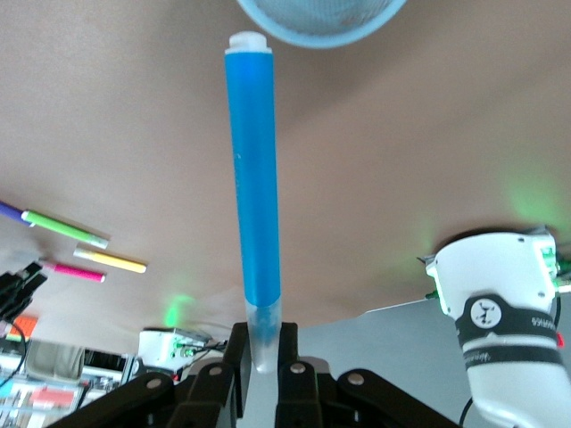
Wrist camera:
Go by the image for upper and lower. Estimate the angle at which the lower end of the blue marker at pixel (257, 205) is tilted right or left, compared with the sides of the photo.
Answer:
right by 3°
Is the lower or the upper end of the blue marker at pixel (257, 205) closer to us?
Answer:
upper
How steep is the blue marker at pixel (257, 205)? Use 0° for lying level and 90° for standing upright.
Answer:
31°
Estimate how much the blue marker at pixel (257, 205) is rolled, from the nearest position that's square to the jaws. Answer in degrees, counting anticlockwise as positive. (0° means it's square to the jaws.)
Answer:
0
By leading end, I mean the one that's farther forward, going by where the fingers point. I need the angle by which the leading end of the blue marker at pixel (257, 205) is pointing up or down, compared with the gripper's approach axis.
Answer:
down by 71°
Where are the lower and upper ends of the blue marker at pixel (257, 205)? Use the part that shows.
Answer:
(265, 372) and (248, 32)
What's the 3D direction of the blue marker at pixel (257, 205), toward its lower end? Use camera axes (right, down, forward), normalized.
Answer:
(0.01, 0.90, 0.44)
